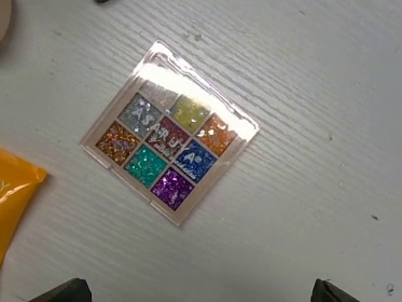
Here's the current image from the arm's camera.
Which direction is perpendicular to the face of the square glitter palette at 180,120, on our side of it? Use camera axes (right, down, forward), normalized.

x=-0.03, y=-0.10, z=-0.99

